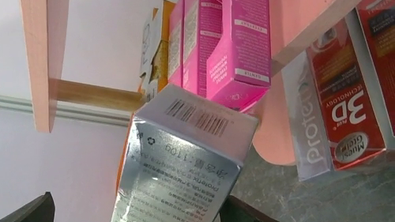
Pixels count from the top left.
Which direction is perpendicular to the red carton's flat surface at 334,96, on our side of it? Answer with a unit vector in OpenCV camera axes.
x=-0.91, y=-0.14, z=-0.39
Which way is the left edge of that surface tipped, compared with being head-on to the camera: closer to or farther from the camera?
farther from the camera
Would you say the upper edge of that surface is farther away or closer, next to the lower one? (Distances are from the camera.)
farther away
